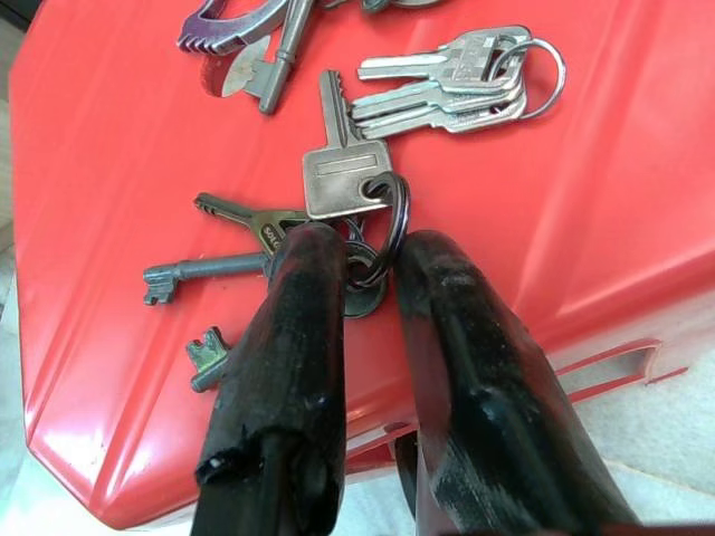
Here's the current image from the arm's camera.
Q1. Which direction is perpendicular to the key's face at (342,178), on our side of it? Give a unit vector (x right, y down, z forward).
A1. (-0.31, -0.39, -0.87)

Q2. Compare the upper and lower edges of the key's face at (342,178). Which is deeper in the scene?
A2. The upper edge

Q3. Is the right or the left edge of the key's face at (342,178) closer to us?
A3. The right edge

